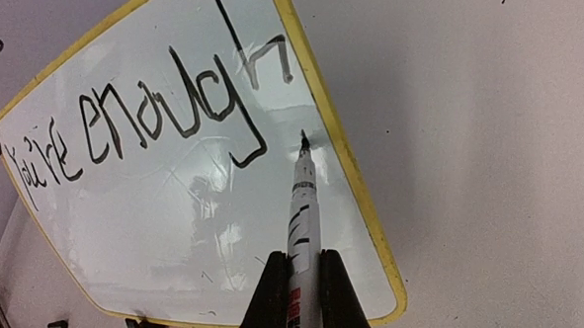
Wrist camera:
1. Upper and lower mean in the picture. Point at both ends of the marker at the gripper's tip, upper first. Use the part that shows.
(304, 130) and (302, 327)
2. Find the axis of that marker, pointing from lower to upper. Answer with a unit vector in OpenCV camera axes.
(0.04, -0.58, 0.81)
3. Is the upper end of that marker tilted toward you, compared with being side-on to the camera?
no
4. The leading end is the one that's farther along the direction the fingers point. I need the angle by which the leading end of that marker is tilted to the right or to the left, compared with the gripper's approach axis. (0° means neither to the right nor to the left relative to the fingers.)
0°
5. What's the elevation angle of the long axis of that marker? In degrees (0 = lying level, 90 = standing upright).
25°
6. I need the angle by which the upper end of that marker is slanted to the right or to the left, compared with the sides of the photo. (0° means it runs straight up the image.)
right by 1°
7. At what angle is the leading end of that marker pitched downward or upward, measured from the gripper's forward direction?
down by 3°
